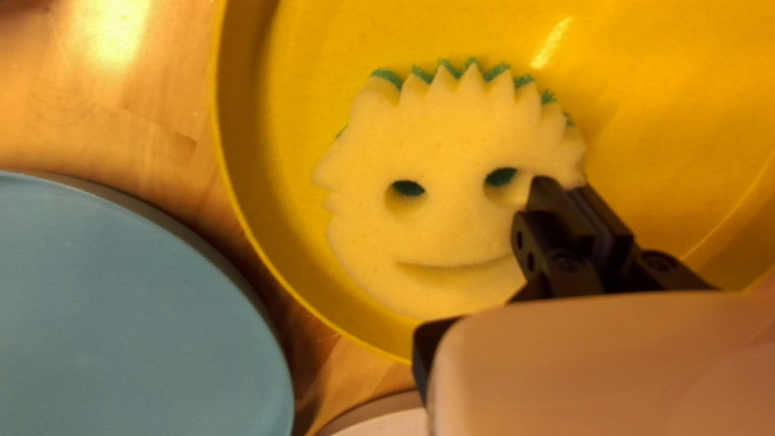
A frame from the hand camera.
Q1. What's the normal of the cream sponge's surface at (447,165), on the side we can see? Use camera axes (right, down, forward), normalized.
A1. (-0.10, 0.42, -0.90)

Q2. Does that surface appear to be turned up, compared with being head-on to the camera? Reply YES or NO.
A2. NO

